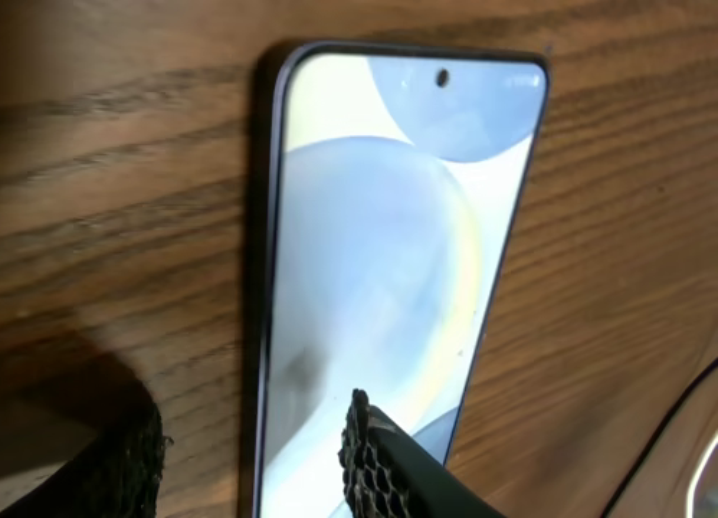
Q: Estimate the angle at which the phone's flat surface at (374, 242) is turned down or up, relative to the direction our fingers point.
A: 0 degrees
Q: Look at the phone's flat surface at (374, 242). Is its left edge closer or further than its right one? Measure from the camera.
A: closer
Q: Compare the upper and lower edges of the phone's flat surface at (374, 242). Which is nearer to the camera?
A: upper
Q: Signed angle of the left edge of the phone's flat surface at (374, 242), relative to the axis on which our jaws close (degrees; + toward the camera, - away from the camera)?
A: 27
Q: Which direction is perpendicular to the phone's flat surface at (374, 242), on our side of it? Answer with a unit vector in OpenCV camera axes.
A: x=0.60, y=0.40, z=-0.69
